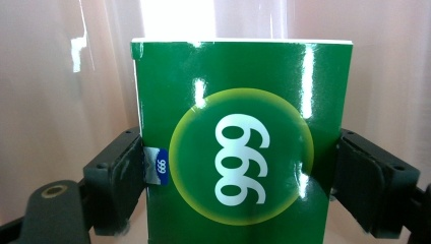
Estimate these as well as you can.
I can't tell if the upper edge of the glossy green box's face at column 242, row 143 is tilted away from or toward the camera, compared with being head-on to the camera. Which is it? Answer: Toward the camera.
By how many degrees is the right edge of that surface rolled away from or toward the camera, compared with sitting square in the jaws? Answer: Toward the camera by 2°.
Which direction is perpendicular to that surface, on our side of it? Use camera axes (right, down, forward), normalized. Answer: [-0.02, 0.23, -0.97]
